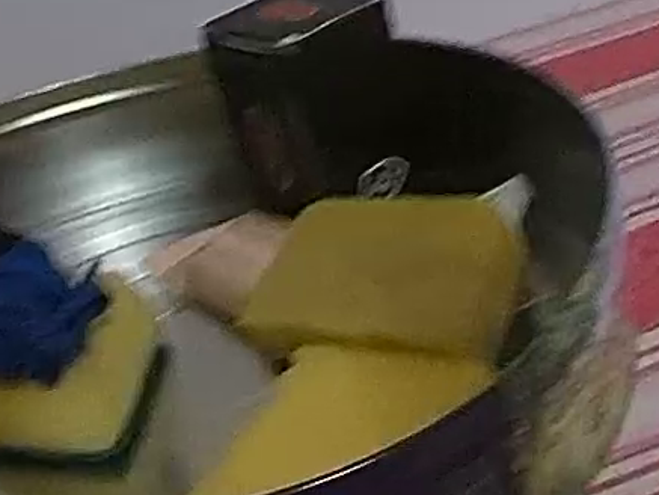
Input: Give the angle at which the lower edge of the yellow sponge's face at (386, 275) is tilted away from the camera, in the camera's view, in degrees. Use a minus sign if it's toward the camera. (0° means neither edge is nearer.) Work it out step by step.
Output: Normal (right, down, forward): [-0.32, -0.65, -0.69]
Result: -40
